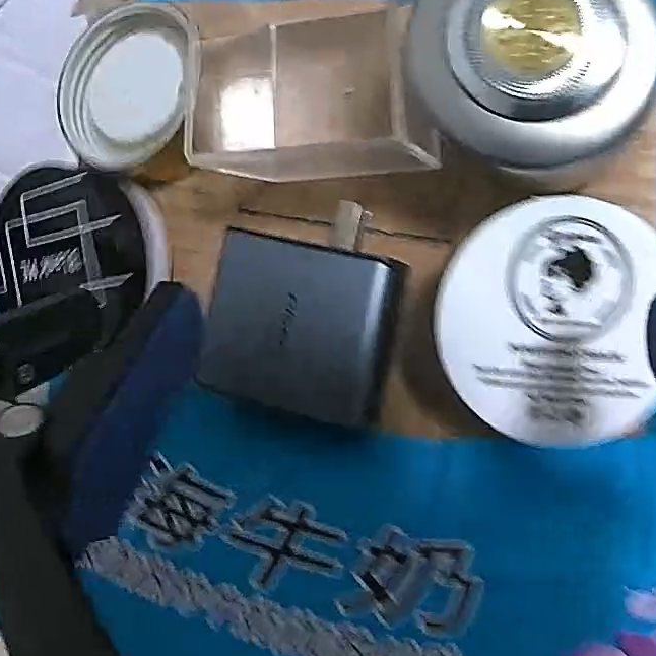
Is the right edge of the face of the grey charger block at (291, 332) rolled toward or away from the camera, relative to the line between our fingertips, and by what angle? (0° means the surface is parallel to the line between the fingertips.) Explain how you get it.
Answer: Normal (right, down, forward): [-0.30, 0.04, -0.95]
Line between the fingertips: [0.99, 0.03, -0.14]
Result: 10° toward
